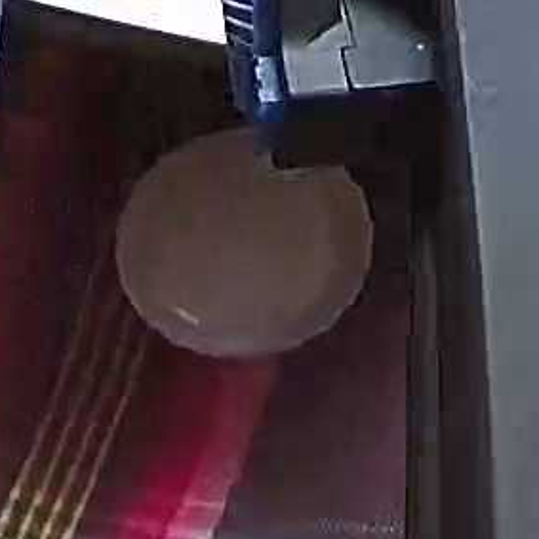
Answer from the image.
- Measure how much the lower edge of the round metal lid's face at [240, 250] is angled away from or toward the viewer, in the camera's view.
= 5° away
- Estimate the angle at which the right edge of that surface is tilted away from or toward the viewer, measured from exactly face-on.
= 2° away
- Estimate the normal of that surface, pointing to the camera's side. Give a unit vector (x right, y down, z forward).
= (0.06, 0.10, -0.99)
